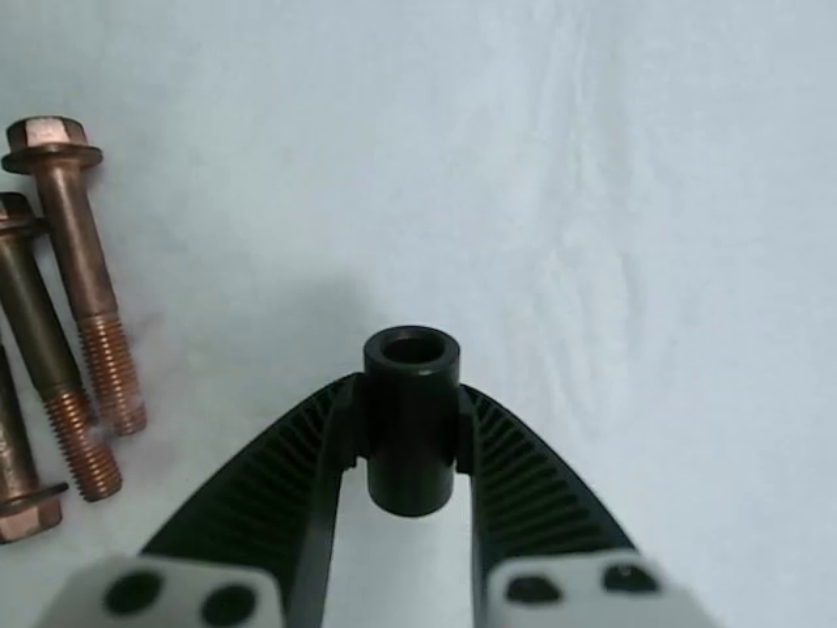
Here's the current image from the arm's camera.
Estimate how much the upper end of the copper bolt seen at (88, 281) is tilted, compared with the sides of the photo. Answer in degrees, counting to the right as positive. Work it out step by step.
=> Ends: upper (43, 116); lower (131, 433)
Result: -16
